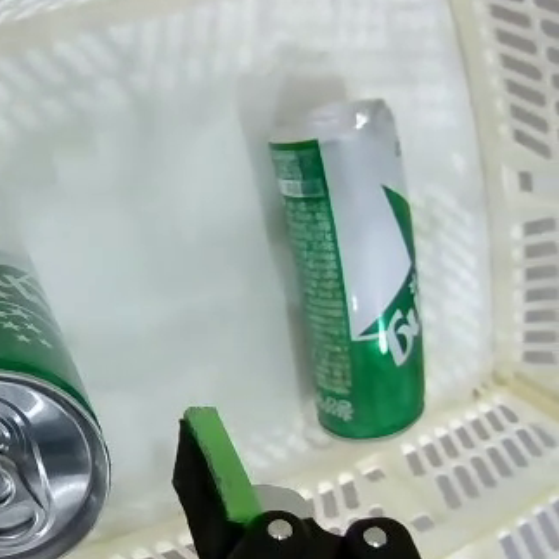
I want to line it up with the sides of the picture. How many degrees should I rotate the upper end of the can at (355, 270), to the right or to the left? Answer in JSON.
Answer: {"turn": "right", "degrees": 8}
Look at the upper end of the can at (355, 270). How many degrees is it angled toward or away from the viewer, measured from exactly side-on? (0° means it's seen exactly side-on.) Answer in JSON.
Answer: {"direction": "toward", "degrees": 21}
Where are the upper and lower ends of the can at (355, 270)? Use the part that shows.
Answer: (324, 105) and (371, 437)
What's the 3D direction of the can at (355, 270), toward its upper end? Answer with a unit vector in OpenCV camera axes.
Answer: (-0.18, -0.93, -0.33)
